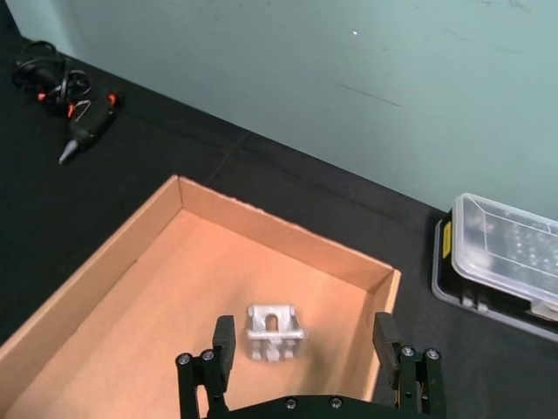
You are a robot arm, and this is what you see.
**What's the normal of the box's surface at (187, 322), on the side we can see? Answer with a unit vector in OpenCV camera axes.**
x=0.14, y=-0.65, z=-0.75

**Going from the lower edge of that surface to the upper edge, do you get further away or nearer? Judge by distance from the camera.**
Further away

